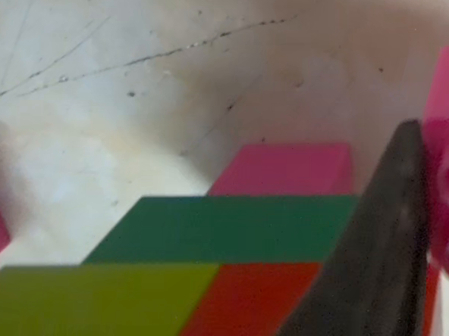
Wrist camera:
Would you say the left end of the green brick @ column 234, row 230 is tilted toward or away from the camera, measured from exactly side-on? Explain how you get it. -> Ends: left column 94, row 230; right column 353, row 230
Axis, right to left (right, down, forward): x=-0.89, y=-0.10, z=0.45
Result: Away from the camera.
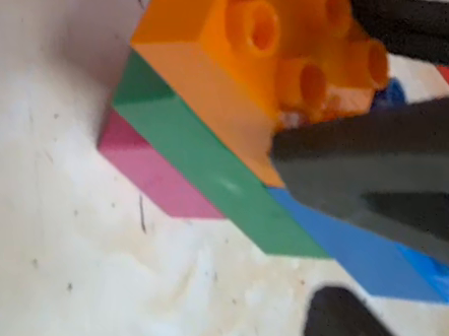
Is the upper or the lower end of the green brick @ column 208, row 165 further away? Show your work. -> Ends: upper column 115, row 70; lower column 314, row 273
Axis, lower to upper (right, down, forward): x=-0.56, y=-0.53, z=-0.64
Result: The lower end.
